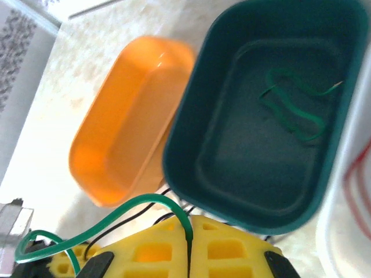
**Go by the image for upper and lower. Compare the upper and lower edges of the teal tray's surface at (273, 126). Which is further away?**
The upper edge.

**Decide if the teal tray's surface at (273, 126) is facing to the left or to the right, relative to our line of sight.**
Left.

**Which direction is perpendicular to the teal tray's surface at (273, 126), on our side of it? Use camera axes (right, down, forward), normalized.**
x=-0.51, y=-0.28, z=-0.82

